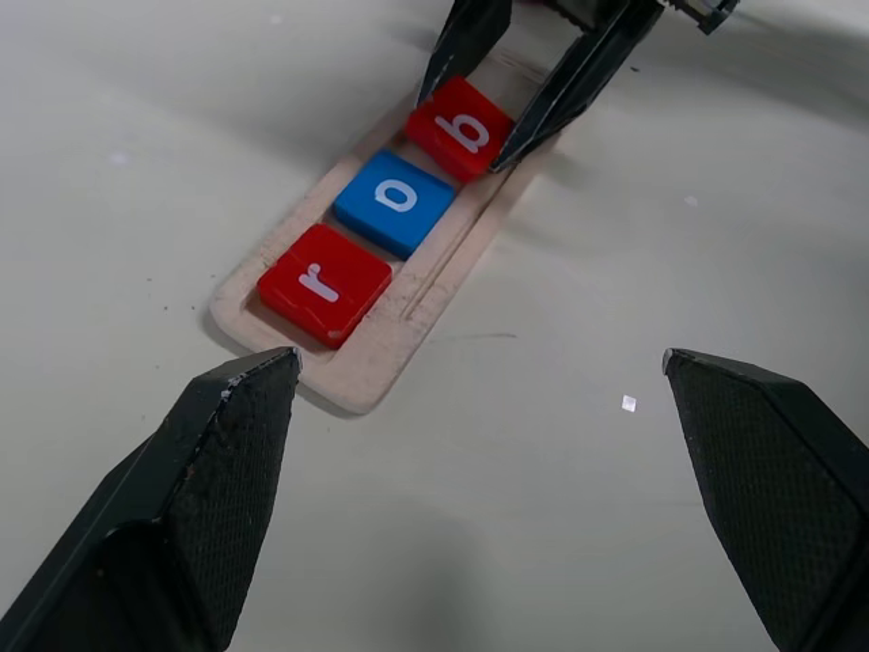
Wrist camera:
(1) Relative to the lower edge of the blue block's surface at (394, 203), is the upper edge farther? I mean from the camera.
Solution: Yes
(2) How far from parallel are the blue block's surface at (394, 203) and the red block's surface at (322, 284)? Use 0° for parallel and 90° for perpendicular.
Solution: 2 deg
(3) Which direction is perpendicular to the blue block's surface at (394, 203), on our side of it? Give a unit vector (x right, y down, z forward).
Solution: x=0.15, y=-0.42, z=-0.90
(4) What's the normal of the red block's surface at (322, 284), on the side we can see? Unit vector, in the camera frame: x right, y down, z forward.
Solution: x=0.18, y=-0.42, z=-0.89
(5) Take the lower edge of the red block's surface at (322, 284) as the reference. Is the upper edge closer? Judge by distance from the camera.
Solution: No
